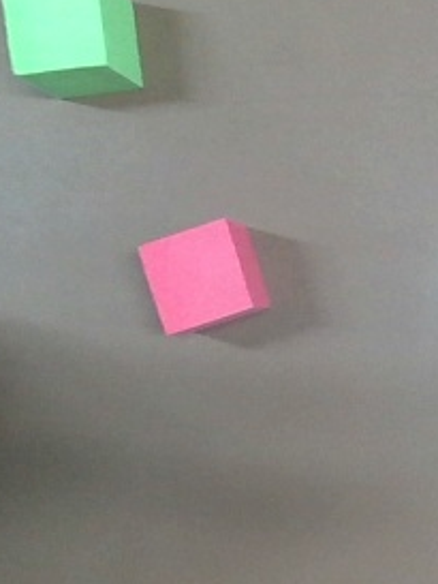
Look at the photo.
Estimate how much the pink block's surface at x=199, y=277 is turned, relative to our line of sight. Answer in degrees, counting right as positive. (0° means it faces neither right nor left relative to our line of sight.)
-18

